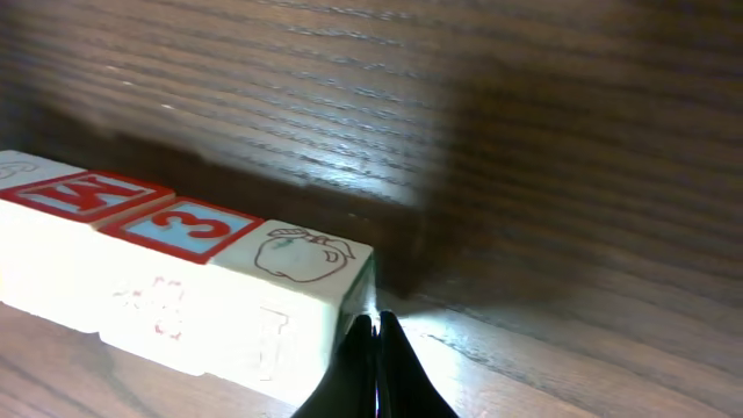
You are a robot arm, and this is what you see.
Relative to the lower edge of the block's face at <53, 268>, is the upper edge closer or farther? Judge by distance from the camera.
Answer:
Closer.
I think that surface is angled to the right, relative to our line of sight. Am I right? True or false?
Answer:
False.
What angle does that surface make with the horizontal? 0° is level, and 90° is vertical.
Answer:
4 degrees.
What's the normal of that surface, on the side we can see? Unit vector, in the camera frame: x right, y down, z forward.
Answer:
x=-0.25, y=0.23, z=-0.94
